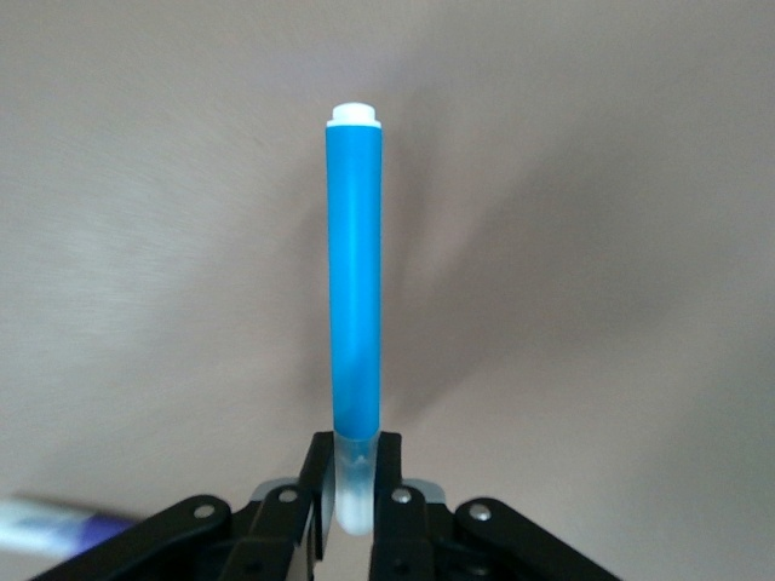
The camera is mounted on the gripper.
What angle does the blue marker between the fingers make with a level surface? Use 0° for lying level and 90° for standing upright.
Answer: 6 degrees
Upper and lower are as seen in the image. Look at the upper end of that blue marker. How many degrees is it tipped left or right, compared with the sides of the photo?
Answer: 0 degrees
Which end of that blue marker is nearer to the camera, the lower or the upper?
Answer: The upper end
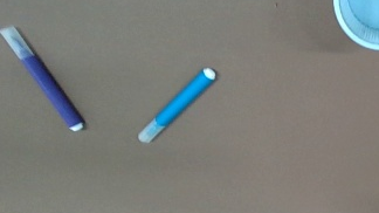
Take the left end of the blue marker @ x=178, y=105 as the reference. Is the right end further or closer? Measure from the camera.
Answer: Closer
